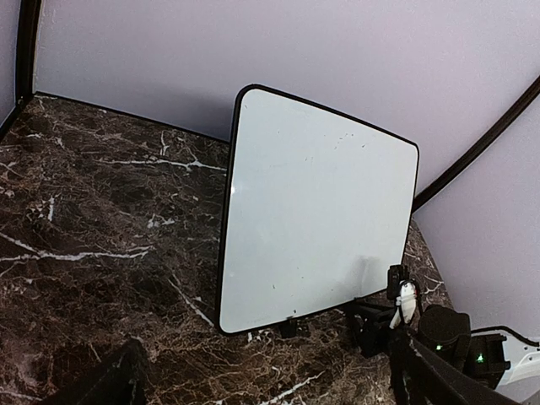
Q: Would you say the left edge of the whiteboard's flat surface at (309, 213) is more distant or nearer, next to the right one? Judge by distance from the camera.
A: Nearer
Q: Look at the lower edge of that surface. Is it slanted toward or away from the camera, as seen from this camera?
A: Away
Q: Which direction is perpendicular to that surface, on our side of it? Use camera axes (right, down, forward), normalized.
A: x=0.58, y=0.16, z=-0.80
